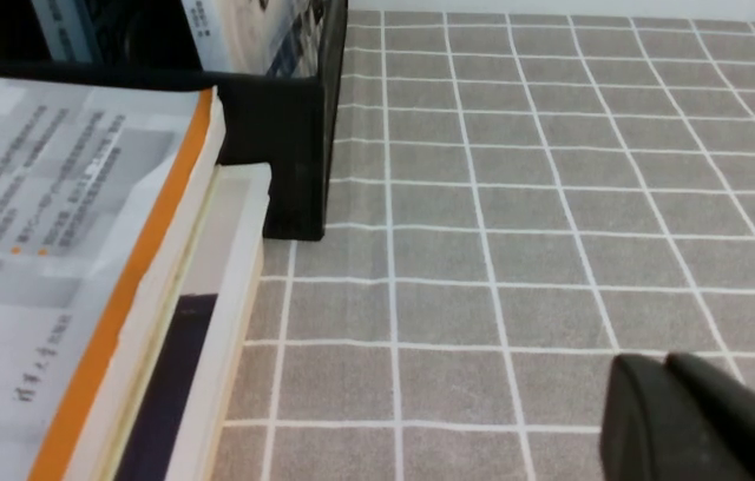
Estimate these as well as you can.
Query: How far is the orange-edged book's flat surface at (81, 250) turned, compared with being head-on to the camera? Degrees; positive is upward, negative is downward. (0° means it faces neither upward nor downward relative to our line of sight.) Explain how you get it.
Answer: Normal (right, down, forward): [0.08, -0.73, -0.68]
Result: 48
